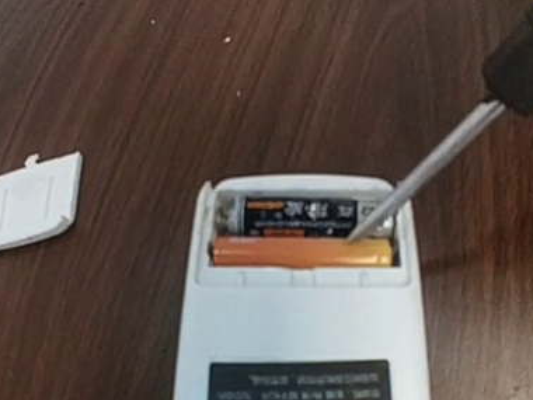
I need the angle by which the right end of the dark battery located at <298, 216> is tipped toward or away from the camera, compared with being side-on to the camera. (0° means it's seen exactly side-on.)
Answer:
0 deg.
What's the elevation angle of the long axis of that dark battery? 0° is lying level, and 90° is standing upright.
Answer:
9 deg.
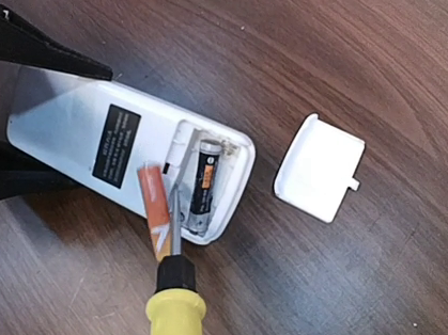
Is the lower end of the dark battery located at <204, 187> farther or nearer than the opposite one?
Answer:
Farther.
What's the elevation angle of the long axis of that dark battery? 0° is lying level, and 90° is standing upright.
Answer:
30 deg.
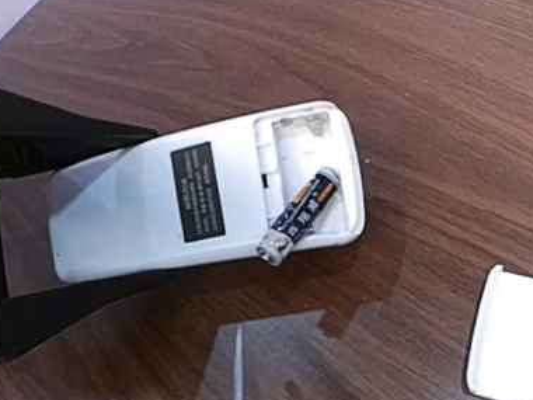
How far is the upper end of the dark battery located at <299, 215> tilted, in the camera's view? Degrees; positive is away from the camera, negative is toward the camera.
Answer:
12
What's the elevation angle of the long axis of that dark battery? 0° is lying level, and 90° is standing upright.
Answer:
4 deg.
